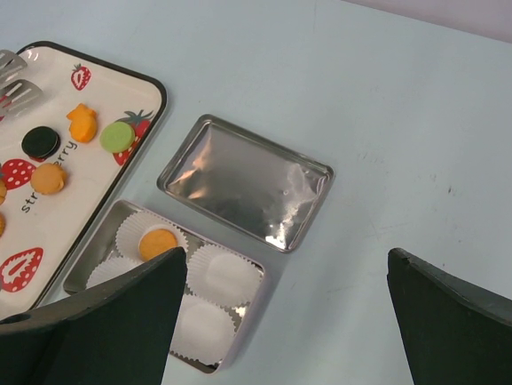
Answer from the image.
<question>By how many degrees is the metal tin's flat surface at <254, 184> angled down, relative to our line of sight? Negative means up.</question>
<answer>-24</answer>
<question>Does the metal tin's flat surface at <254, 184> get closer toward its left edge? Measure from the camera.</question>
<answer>no</answer>
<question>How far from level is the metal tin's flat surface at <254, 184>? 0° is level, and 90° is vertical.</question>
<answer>1°</answer>
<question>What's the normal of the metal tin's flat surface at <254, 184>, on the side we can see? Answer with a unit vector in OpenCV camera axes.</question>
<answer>[-0.18, -0.37, -0.91]</answer>
